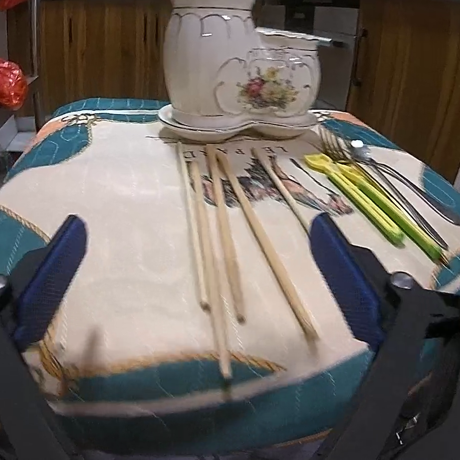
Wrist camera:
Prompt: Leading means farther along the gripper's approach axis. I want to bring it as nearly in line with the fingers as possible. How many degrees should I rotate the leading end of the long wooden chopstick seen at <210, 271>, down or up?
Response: turn it 7 degrees down

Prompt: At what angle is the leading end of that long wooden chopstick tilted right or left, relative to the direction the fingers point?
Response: 4 degrees left

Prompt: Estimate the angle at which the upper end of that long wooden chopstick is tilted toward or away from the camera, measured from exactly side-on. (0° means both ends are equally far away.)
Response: 50 degrees away from the camera

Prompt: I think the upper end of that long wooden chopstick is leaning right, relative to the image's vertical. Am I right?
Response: no

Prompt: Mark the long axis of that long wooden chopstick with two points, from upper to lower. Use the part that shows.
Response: <193, 160> and <227, 379>

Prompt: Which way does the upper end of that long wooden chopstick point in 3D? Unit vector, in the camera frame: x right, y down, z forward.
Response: [-0.17, -0.63, 0.76]

